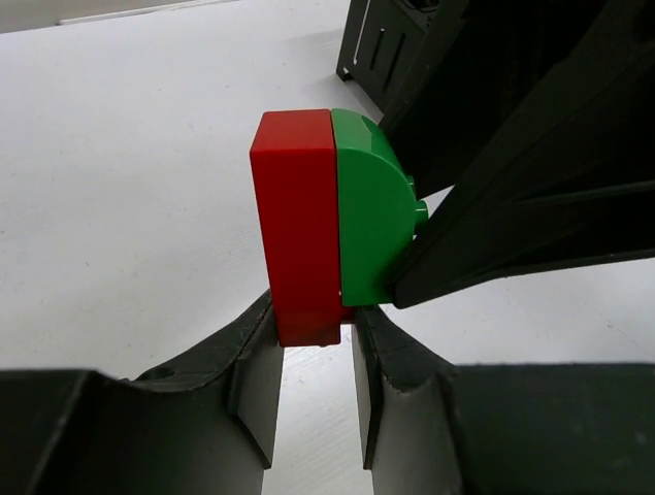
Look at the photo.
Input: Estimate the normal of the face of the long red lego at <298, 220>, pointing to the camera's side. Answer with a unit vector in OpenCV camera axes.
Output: (0.05, 0.58, -0.81)
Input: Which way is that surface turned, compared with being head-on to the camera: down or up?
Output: down
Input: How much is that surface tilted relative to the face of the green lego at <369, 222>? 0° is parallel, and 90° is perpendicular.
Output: 1°
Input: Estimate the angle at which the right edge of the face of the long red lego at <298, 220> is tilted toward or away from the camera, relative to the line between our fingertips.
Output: 3° away
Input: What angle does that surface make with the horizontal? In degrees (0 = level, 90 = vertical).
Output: 66°
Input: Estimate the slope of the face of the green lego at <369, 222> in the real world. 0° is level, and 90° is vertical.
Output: 65°
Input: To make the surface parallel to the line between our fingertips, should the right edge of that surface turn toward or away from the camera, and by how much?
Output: turn it 3° toward the camera
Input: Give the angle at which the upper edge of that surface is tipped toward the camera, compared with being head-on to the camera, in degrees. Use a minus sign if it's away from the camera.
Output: 31
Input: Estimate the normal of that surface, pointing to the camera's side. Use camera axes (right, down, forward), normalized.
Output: (0.05, 0.56, -0.83)
